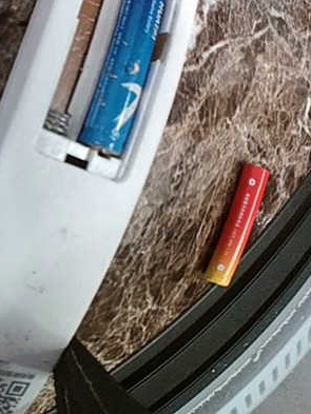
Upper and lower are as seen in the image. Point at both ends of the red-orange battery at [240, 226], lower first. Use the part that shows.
[216, 284] and [258, 166]
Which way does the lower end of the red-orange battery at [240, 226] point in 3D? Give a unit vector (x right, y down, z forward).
[-0.36, 0.93, -0.05]
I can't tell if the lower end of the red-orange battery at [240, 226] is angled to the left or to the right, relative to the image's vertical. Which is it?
left
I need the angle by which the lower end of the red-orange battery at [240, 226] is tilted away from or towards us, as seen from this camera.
towards by 5°
